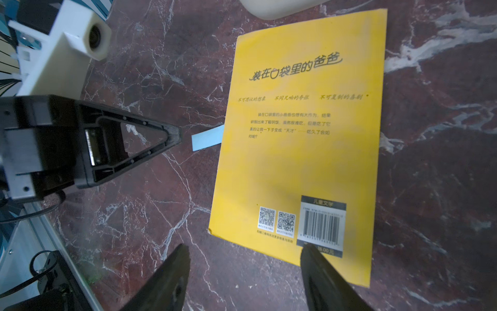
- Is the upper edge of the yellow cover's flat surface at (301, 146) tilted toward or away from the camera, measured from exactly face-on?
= away from the camera
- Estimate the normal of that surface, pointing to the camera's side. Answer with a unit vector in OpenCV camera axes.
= (-0.36, -0.14, -0.92)
